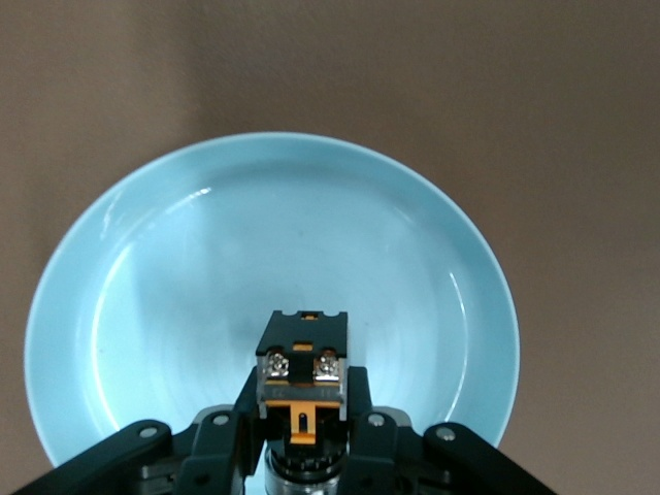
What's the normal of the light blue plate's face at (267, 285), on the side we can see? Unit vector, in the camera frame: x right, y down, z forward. [0.06, 0.22, -0.97]
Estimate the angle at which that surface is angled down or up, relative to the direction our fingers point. down by 8°
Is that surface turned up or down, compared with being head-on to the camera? down
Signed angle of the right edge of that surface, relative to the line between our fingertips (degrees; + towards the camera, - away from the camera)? -4
